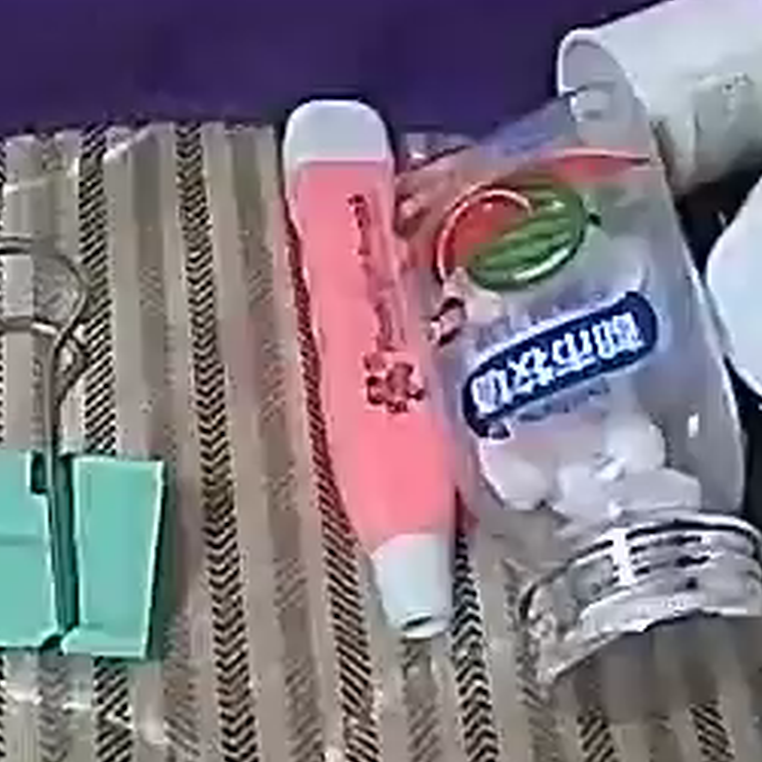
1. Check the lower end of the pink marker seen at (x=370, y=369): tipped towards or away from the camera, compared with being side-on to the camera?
towards the camera
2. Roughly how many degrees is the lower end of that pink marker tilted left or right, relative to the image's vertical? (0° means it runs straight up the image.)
11 degrees right
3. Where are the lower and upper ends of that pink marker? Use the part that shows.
(x=420, y=638) and (x=316, y=100)
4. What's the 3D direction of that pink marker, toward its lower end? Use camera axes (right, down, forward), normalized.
x=0.17, y=0.85, z=-0.51
